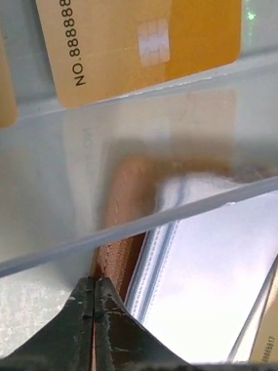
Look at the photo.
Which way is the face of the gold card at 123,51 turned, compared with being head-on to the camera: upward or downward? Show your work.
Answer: Normal (right, down, forward): [0.41, 0.42, -0.81]
Result: downward
